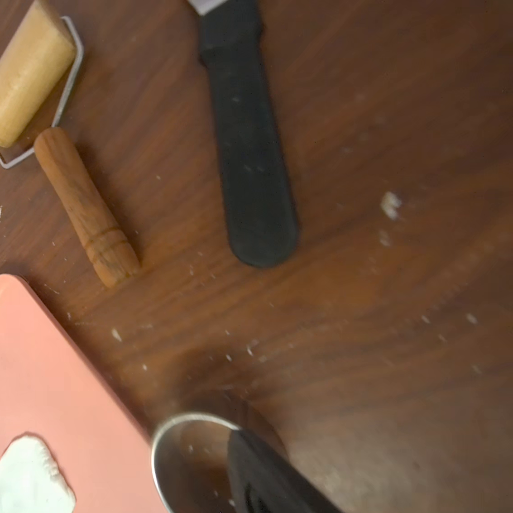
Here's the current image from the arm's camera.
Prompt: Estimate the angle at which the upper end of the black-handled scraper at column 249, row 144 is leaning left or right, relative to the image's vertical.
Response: Left by 10 degrees.

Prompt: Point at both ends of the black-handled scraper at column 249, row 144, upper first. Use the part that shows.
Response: column 223, row 1 and column 270, row 267

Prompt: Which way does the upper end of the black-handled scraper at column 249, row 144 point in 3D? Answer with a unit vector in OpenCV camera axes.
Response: (-0.17, -0.99, 0.03)

